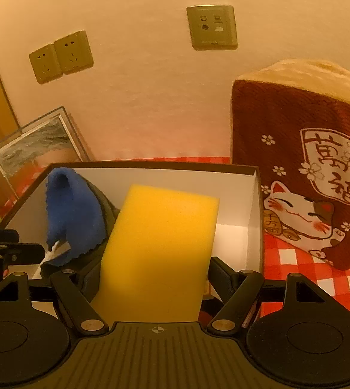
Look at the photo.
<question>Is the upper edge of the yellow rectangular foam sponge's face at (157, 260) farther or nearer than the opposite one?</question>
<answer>Farther.</answer>
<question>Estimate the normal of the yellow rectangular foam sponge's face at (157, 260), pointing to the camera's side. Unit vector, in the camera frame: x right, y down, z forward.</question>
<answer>(0.01, -0.53, -0.85)</answer>
